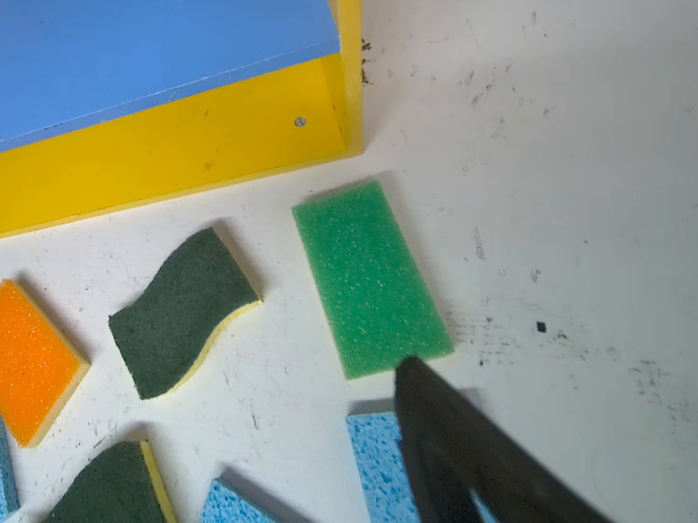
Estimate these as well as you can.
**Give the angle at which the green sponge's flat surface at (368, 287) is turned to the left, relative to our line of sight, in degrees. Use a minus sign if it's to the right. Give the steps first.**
Normal (right, down, forward): x=-0.03, y=-0.24, z=-0.97
Result: 0

